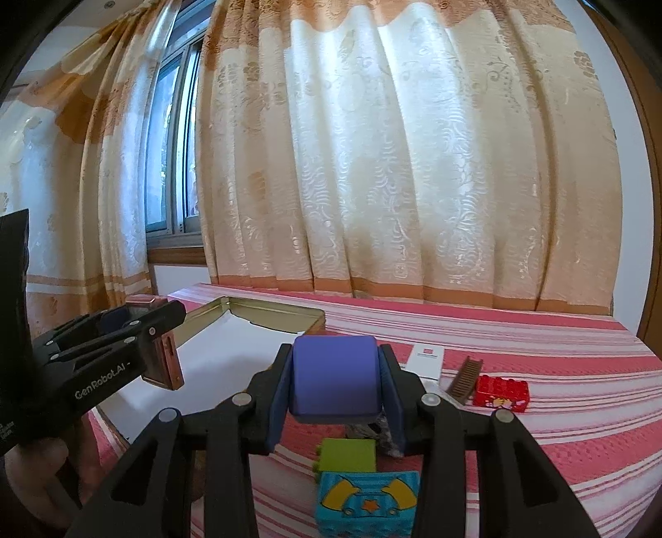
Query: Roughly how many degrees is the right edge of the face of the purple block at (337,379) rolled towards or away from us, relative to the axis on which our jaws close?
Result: 0 deg.
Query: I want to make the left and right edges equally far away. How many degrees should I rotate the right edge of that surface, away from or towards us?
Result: Turn it 1 deg towards us.
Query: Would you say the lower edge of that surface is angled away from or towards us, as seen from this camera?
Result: Towards us.
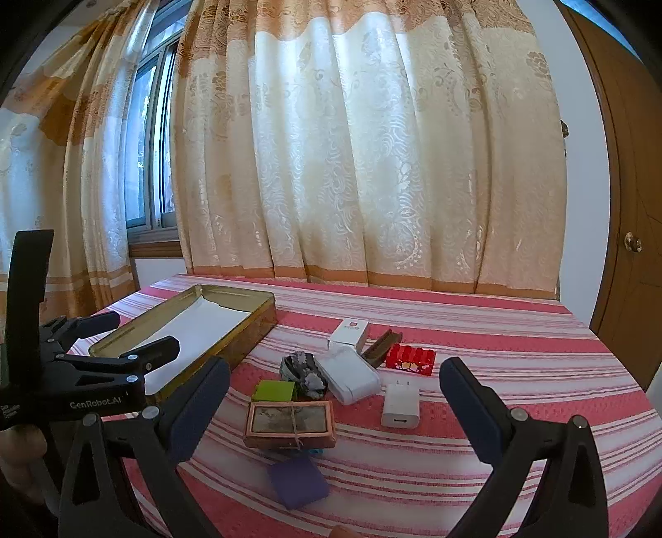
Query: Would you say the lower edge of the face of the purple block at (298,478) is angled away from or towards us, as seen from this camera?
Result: Towards us.
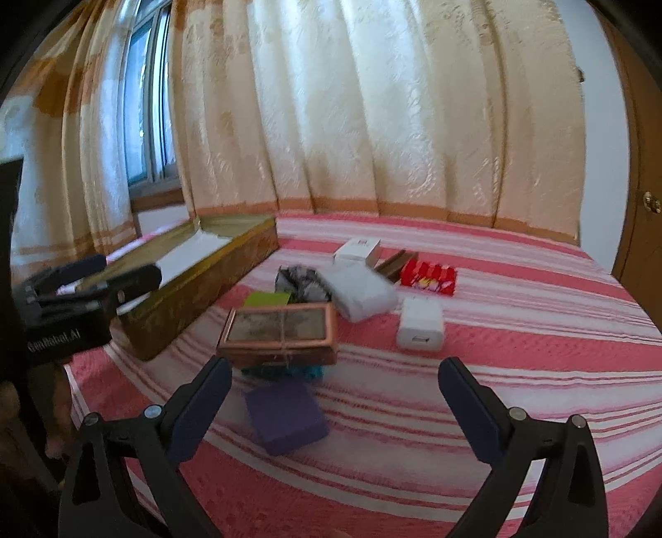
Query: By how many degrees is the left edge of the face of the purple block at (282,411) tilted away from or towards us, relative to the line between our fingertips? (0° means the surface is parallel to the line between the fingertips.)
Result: 6 deg away from us.
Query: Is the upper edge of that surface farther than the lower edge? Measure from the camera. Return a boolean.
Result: True
